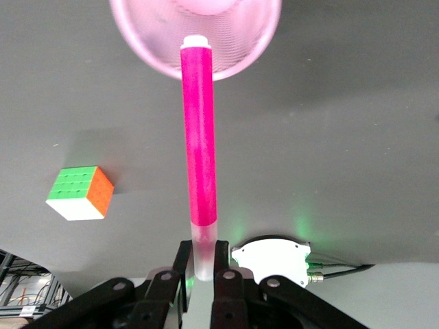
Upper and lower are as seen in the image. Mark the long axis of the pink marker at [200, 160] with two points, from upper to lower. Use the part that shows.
[195, 35] and [205, 280]
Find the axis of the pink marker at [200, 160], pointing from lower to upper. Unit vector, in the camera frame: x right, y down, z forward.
[-0.01, -0.91, -0.41]
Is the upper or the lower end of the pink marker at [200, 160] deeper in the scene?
the lower end
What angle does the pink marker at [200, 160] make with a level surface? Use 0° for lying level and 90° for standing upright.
26°
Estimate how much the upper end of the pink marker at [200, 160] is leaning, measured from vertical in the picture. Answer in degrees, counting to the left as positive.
2
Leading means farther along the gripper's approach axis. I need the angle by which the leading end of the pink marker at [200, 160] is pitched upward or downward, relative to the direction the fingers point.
70° downward
